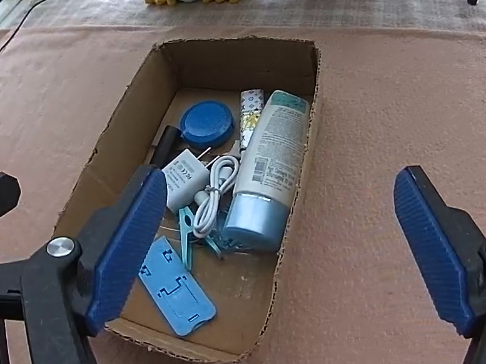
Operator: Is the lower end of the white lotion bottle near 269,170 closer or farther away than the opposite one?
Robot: Closer
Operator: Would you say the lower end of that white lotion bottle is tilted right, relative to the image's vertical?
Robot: Nope
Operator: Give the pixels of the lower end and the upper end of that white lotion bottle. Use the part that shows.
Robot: 249,248 and 289,92
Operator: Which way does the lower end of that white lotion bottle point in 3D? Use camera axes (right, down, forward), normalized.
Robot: (-0.25, 0.83, -0.50)
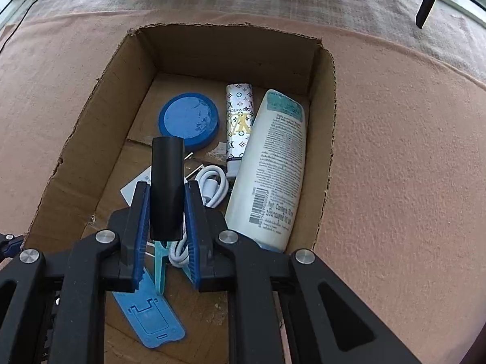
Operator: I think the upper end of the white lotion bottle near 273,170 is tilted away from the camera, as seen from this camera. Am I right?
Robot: Yep
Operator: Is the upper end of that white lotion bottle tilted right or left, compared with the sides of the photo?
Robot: Right
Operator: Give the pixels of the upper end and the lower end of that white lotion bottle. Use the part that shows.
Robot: 286,91 and 252,247
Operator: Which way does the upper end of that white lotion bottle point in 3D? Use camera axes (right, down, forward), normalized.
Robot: (0.25, -0.90, 0.37)
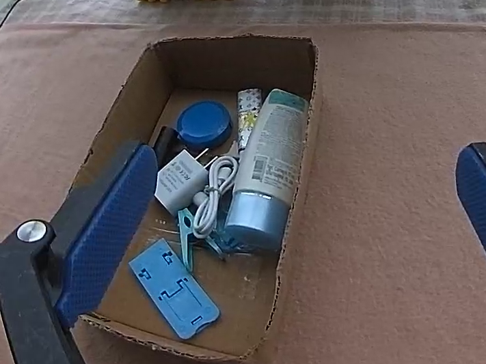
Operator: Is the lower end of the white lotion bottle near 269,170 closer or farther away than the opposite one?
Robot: Closer
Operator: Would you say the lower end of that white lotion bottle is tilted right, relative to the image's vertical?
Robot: Nope
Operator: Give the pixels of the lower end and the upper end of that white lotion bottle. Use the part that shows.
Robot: 250,248 and 287,91
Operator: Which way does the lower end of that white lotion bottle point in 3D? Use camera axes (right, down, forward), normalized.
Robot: (-0.23, 0.81, -0.53)
